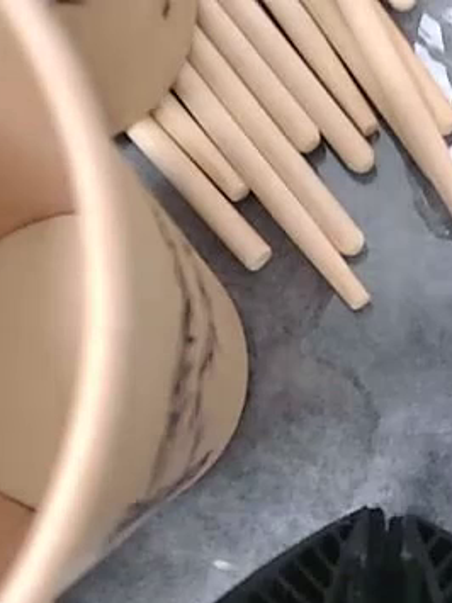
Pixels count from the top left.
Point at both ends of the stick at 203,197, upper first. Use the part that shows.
136,123 and 264,264

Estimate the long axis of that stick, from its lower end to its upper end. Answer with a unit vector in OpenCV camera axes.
(-0.60, -0.70, 0.39)

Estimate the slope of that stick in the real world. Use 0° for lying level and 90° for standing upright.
1°.

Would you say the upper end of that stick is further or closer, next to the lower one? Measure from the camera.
Further.

